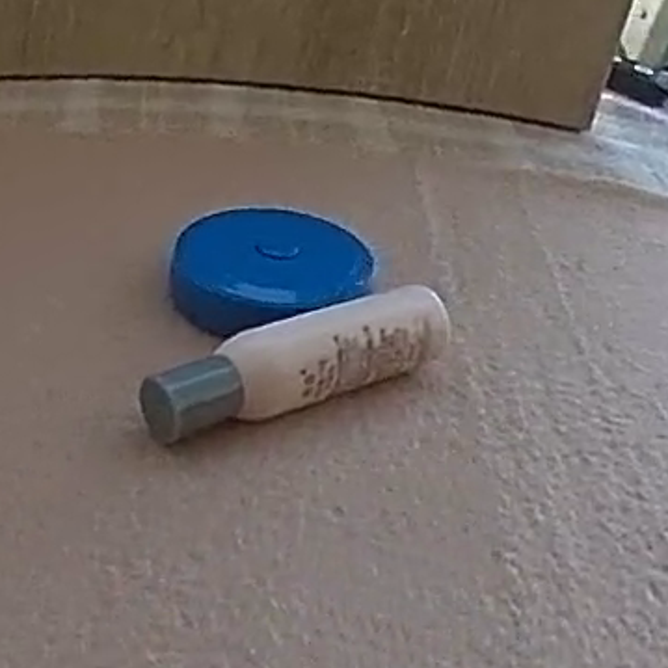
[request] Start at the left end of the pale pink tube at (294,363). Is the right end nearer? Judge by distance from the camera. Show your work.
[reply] Ends: right (446,318); left (144,415)
Axis, left to right (right, down, forward): (0.83, -0.24, 0.51)
Result: no
